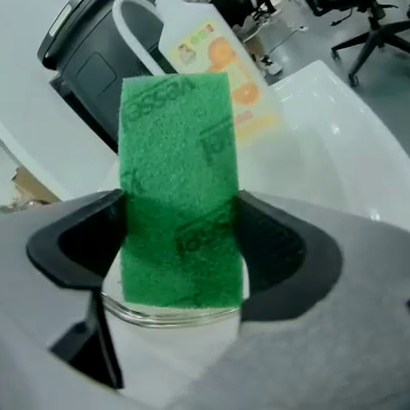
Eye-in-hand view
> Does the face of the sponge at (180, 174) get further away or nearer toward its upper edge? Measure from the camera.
Nearer
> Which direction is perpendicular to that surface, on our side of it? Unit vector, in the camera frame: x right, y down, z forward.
[0.08, 0.36, -0.93]
